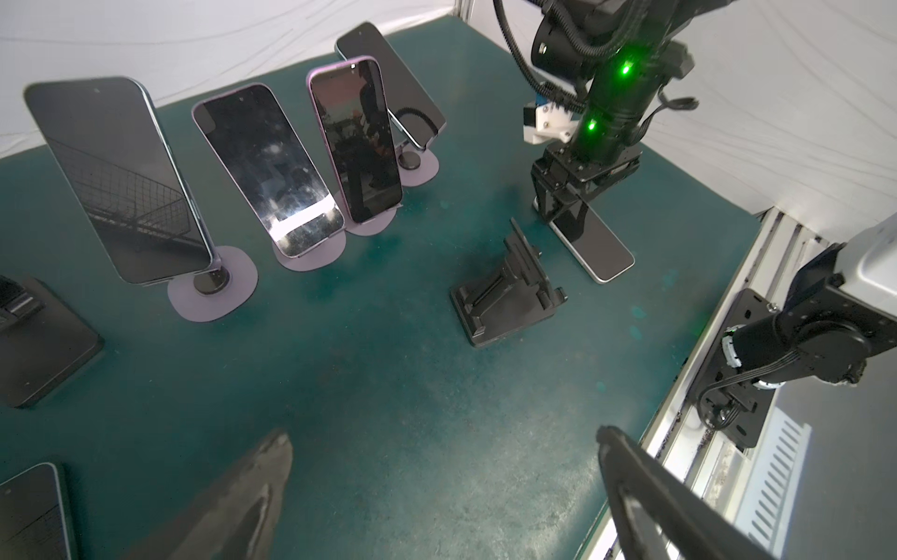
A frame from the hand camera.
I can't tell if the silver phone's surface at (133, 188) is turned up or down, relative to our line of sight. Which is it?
Down
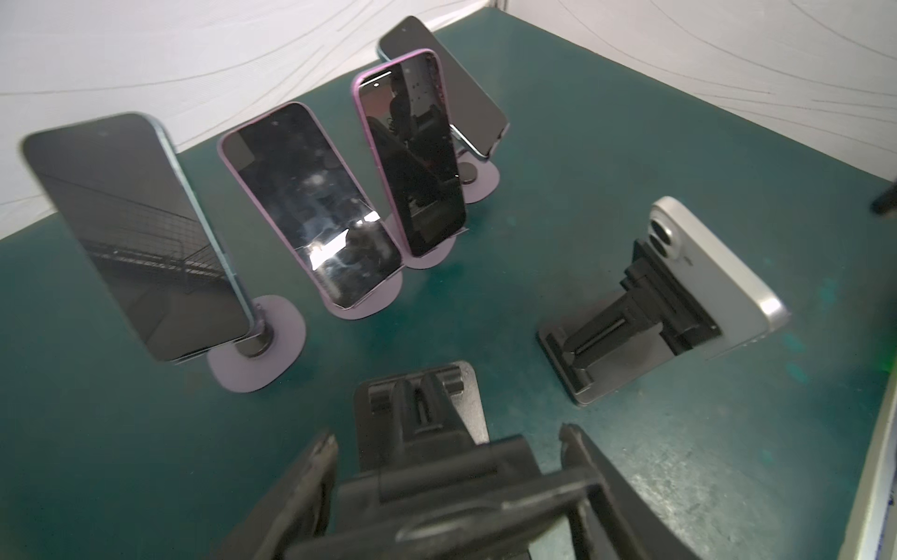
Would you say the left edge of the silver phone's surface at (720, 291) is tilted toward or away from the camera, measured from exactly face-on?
Away from the camera
